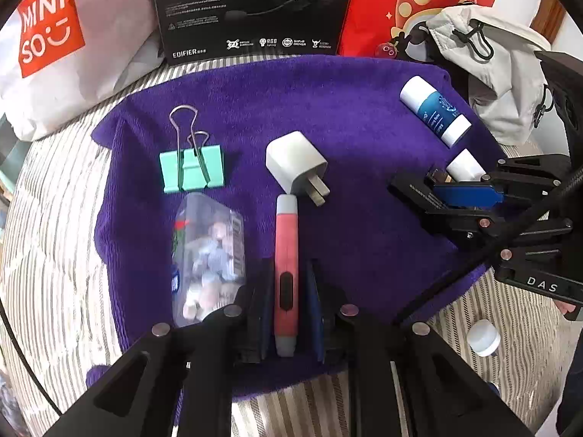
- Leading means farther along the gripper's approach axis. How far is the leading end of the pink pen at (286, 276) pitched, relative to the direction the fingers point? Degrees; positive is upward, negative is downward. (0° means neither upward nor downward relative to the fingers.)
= 47
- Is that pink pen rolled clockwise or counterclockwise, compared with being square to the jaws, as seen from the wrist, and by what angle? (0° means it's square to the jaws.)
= 0°
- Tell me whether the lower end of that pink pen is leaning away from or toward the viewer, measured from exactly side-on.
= toward
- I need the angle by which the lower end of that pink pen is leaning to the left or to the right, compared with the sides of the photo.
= 0°
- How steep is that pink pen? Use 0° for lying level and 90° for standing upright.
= 1°
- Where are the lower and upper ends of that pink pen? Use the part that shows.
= (286, 356) and (287, 194)
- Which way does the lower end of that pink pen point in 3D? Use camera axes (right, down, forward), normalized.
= x=0.00, y=0.91, z=-0.41
